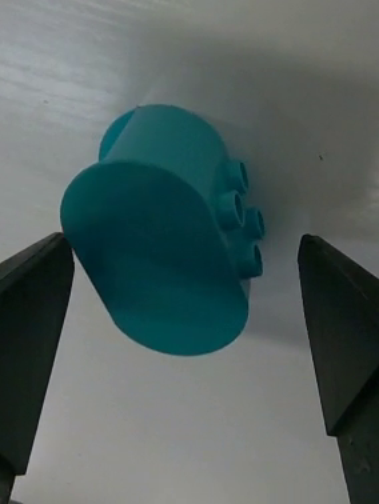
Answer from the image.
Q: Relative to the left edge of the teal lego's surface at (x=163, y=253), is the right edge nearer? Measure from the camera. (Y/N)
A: Y
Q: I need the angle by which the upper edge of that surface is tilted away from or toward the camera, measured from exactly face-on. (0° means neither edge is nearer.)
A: Toward by 40 degrees.
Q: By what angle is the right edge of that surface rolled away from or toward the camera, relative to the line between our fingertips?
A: Toward by 7 degrees.
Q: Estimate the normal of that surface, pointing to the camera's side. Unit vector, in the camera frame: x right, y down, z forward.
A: (-0.16, 0.62, -0.77)
